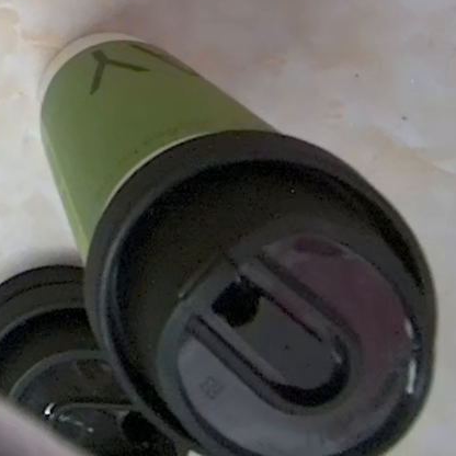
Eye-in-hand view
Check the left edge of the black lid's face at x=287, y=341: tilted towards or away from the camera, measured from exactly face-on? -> towards the camera
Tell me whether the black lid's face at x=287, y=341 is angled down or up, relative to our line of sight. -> down
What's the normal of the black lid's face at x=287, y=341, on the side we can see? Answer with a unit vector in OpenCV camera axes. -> x=0.41, y=0.52, z=-0.75
